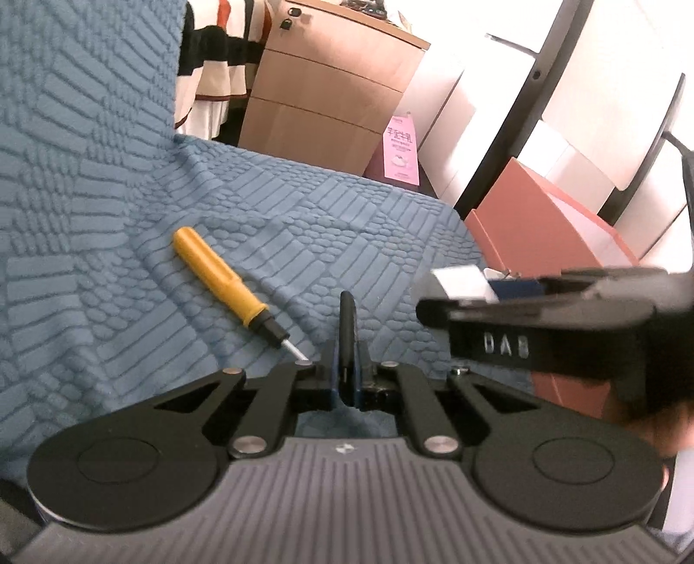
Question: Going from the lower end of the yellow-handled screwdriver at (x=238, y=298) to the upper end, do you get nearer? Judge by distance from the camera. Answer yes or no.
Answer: no

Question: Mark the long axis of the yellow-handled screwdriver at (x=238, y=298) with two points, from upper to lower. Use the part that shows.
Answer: (x=175, y=231) and (x=305, y=362)

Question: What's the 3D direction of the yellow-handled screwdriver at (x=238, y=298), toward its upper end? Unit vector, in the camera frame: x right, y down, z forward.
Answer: (-0.76, -0.63, 0.16)

